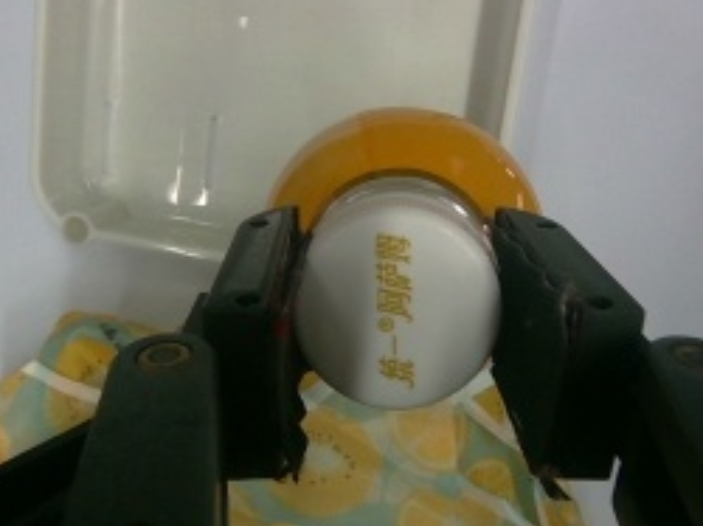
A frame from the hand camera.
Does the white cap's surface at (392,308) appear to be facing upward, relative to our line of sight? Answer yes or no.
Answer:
No.
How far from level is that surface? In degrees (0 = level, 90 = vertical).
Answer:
3°.
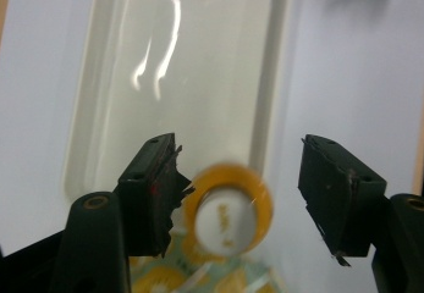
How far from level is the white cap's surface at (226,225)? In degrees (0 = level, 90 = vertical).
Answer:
3°.
